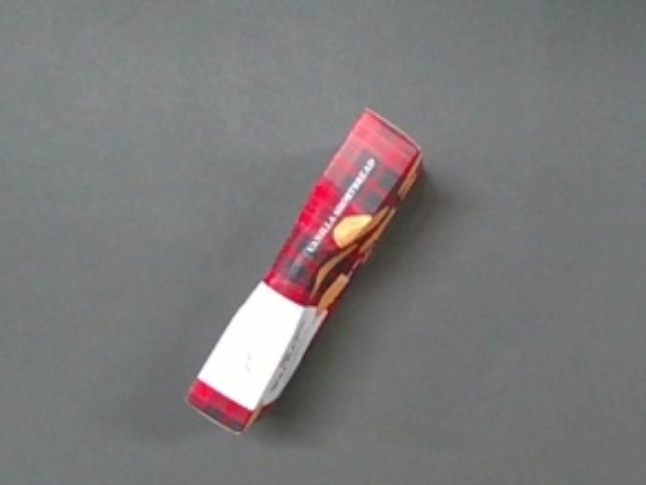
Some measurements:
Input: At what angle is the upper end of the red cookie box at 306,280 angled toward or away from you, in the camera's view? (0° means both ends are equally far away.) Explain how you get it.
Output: Ends: upper 401,132; lower 214,422
Axis, lower to upper (right, down, forward): (0.55, -0.83, 0.00)
Result: Toward by 3°.
